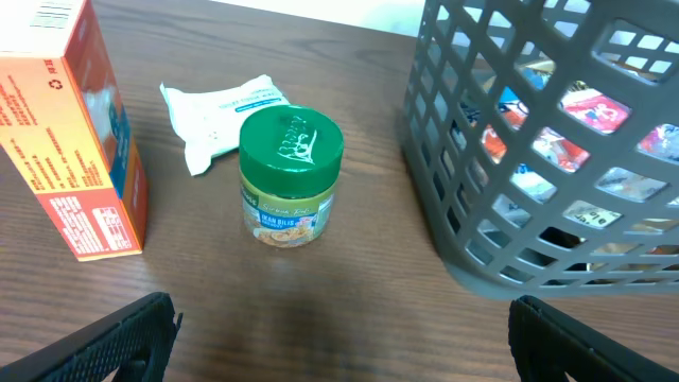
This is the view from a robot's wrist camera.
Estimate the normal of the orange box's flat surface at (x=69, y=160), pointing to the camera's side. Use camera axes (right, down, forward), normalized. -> [0.30, 0.73, -0.61]
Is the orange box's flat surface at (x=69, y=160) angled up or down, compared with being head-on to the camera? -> Down.
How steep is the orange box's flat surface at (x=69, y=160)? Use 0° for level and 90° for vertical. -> 90 degrees.
